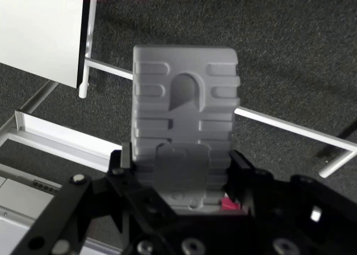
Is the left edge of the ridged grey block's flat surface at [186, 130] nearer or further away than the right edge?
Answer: Nearer
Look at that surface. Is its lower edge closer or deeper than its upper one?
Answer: Deeper
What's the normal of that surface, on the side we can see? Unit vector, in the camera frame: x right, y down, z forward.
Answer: (0.19, 0.22, -0.96)
